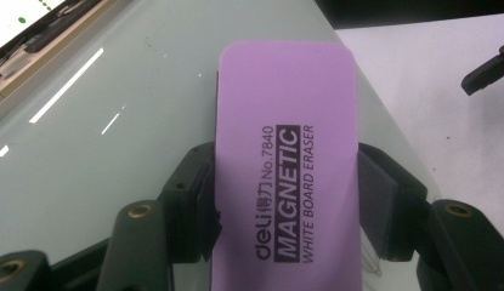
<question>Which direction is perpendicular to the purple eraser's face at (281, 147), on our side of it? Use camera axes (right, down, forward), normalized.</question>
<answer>(-0.03, -0.16, -0.99)</answer>
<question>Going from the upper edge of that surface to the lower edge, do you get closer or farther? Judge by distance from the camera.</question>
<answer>closer</answer>
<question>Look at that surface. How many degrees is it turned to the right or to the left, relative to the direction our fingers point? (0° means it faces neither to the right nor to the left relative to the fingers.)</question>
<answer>left by 1°</answer>
